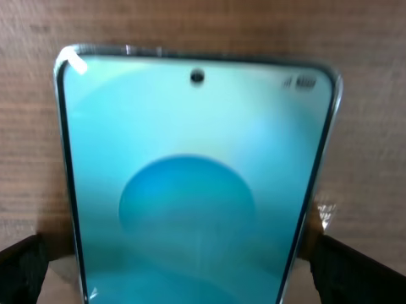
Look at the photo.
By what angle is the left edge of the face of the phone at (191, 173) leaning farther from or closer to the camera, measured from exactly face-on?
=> Closer to the camera by 3 degrees
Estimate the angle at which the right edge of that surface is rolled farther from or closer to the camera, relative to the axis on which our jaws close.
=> Farther from the camera by 1 degree
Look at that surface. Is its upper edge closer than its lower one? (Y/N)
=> Y
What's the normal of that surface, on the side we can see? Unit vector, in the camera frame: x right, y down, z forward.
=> x=0.08, y=0.40, z=-0.91
